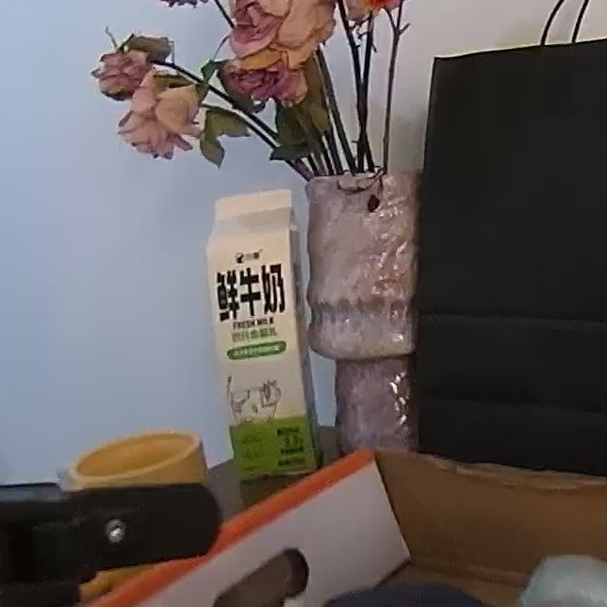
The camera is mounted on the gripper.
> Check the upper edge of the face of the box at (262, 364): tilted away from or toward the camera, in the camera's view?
Toward the camera
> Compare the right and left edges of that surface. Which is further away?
The left edge
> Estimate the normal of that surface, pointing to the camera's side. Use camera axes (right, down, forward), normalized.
x=-0.11, y=0.08, z=-0.99
